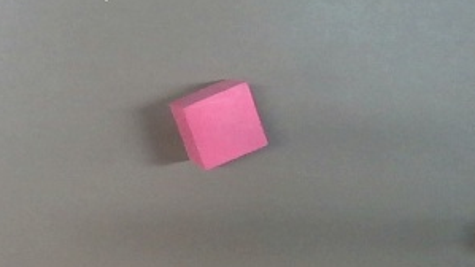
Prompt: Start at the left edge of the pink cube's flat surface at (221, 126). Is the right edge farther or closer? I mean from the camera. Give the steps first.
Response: Normal (right, down, forward): x=0.28, y=0.12, z=-0.95
Result: Farther

